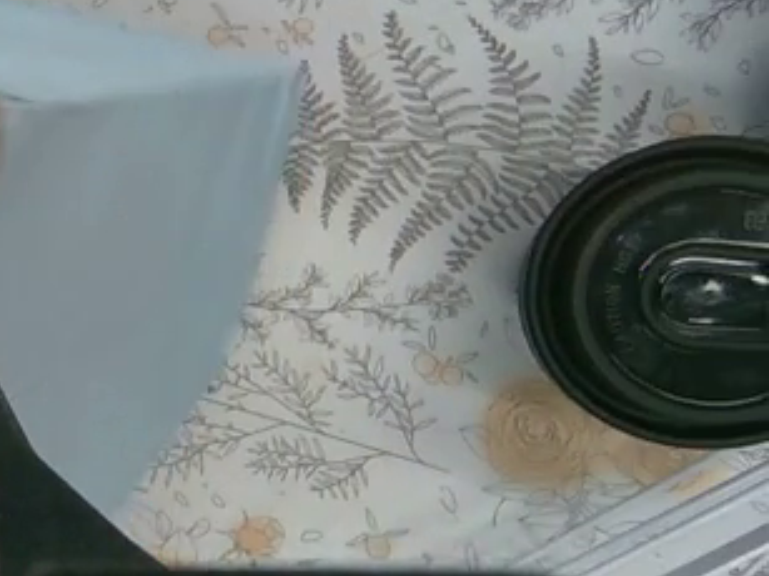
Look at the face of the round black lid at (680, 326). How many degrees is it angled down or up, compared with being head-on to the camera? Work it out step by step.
Normal (right, down, forward): [0.03, 0.07, -1.00]
Result: 6° down

